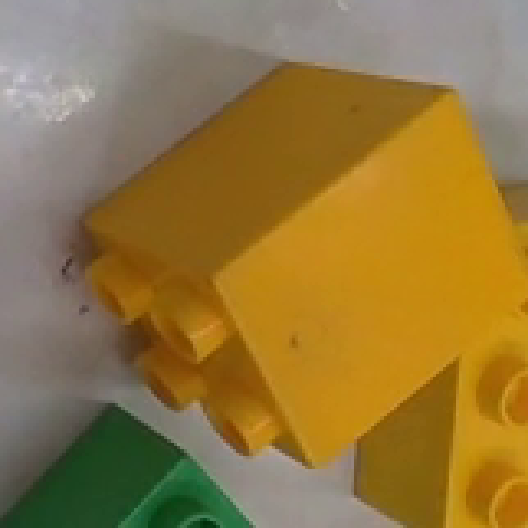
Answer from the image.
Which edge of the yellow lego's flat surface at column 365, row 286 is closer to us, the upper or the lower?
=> the upper edge
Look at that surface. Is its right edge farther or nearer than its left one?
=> farther
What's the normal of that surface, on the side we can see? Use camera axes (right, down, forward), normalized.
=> (0.55, 0.22, -0.80)
